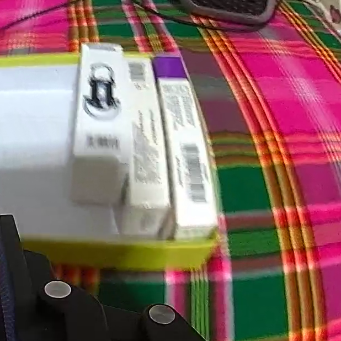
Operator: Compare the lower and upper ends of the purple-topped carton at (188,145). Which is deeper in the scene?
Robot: Upper.
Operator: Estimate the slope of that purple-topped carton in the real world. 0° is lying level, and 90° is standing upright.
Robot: 0°.
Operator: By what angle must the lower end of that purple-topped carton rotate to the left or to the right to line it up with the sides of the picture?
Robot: Turn it left by 10°.
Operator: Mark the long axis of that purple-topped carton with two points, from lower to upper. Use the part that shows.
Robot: (199,238) and (166,53)
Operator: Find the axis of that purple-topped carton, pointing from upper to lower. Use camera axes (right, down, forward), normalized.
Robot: x=0.10, y=0.79, z=-0.60
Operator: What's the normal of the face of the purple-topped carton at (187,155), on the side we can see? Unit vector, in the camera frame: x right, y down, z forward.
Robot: x=0.17, y=-0.61, z=-0.78
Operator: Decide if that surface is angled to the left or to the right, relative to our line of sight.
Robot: Right.
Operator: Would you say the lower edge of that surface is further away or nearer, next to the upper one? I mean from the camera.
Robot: Nearer.
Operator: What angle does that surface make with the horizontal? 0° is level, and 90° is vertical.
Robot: 1°.
